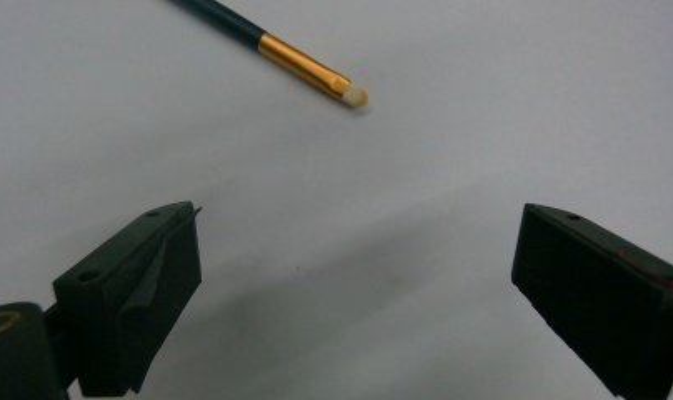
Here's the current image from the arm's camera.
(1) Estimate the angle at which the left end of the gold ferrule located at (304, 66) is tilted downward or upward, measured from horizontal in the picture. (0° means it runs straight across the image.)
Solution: 30 deg upward
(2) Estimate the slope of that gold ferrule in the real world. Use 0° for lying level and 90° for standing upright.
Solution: 1 deg
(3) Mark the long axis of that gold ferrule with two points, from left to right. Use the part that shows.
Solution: (260, 40) and (346, 90)
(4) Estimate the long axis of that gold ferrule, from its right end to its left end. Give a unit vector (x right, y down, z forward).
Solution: [-0.86, -0.50, -0.04]
